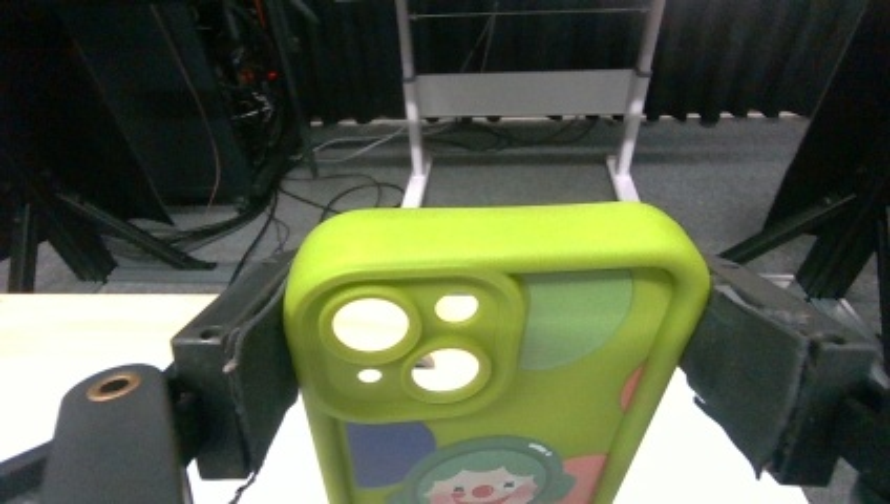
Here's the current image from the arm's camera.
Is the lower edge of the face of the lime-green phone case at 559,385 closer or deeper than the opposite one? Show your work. Normal (right, down, forward): [0.10, 0.50, -0.86]
Result: deeper
